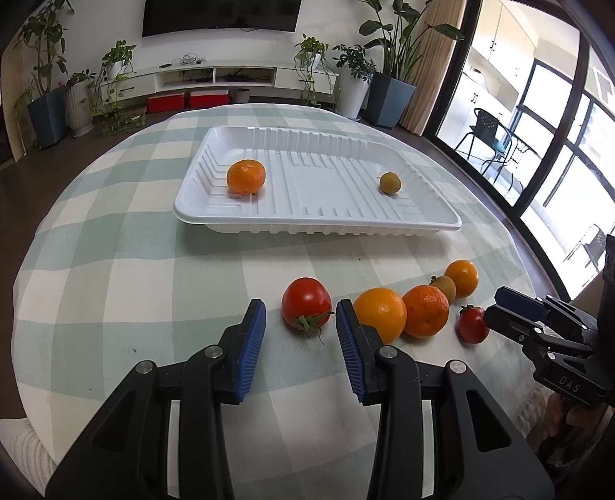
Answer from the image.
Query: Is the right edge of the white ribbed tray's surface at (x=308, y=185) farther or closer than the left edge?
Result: farther
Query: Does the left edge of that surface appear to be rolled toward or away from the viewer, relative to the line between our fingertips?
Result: toward the viewer
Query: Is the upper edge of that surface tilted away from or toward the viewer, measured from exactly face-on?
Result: away from the viewer
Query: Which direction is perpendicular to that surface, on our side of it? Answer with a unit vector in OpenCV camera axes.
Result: x=0.19, y=-0.65, z=-0.73
